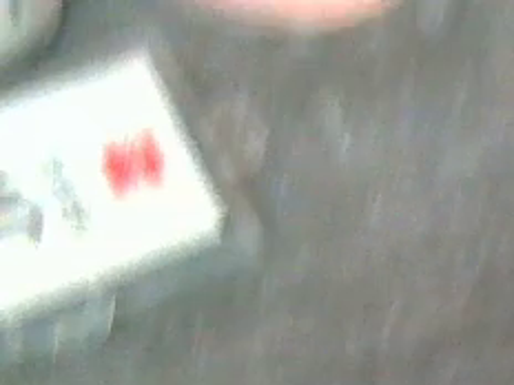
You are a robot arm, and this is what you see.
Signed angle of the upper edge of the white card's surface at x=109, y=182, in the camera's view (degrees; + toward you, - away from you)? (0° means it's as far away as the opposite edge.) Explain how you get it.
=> Normal (right, down, forward): x=-0.30, y=-0.50, z=-0.81
Result: -33
